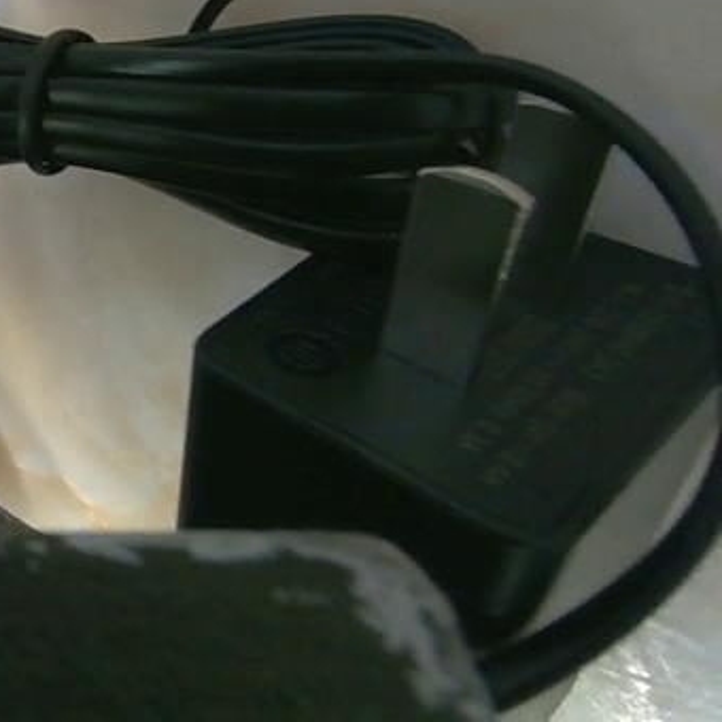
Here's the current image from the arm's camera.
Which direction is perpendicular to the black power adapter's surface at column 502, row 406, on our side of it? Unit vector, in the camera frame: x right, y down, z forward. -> x=0.13, y=-0.67, z=-0.74
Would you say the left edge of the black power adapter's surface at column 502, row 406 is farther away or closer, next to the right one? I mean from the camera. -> closer
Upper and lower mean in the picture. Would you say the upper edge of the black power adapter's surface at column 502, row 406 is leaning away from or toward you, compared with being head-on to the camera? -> away
